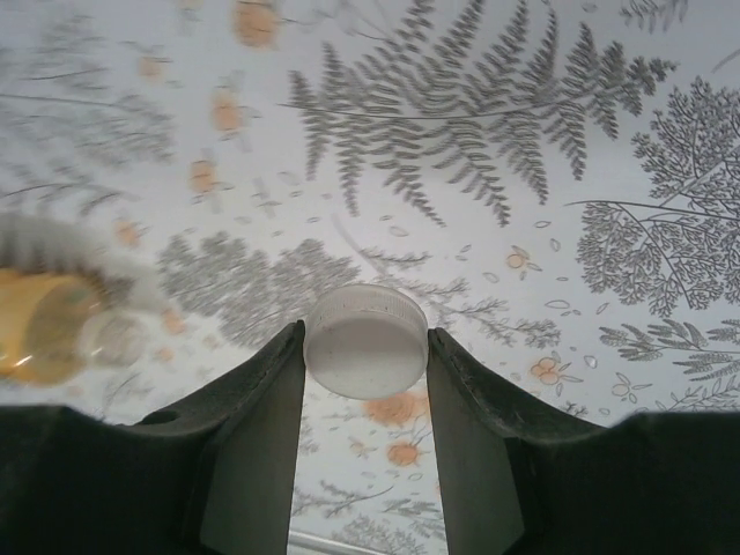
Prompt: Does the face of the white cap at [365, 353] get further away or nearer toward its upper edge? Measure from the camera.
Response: nearer

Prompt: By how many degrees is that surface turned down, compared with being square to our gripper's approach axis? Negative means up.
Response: -17

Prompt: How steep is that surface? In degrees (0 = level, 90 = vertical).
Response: 13 degrees

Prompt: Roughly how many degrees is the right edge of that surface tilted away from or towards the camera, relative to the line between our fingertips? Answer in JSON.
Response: {"direction": "none", "degrees": 0}

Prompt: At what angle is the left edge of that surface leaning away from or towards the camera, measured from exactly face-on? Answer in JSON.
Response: {"direction": "away", "degrees": 1}

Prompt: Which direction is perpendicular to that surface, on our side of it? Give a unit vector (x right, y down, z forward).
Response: x=0.00, y=0.54, z=-0.84

